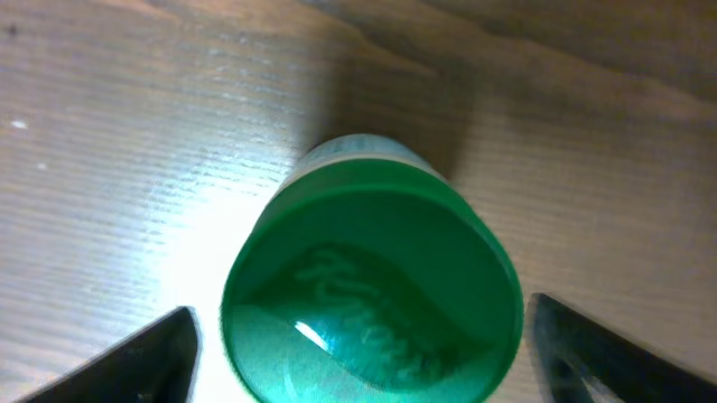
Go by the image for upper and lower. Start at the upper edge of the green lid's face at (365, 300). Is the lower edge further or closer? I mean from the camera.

further

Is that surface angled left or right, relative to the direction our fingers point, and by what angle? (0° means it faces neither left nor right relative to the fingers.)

right by 1°

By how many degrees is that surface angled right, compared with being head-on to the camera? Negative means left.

2

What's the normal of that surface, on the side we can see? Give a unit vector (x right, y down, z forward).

x=0.02, y=0.20, z=-0.98

